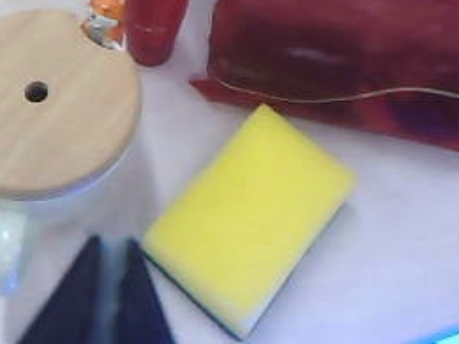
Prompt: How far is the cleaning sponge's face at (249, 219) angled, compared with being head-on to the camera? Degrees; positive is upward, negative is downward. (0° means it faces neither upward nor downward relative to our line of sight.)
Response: 19

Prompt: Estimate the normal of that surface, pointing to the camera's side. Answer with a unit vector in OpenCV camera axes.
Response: x=0.13, y=-0.37, z=-0.92

